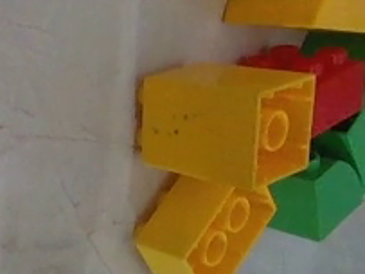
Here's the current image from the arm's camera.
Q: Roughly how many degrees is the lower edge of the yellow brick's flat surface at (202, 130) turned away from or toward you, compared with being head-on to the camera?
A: 12 degrees away from me
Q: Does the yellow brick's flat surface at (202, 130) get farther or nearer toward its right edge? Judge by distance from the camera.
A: Nearer
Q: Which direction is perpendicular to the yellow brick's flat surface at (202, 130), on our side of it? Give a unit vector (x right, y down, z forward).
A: (-0.56, 0.18, -0.81)
